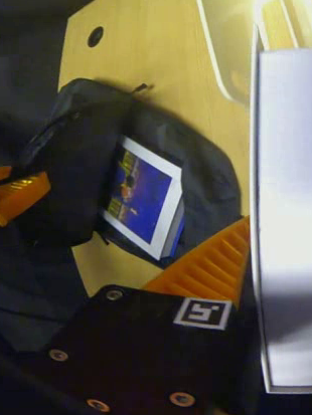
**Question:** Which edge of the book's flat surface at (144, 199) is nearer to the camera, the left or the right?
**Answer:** Right.

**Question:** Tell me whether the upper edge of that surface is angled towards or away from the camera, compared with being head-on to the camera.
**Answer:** Towards.

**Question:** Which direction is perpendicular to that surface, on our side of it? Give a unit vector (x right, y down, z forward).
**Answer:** (-0.69, 0.13, -0.71)

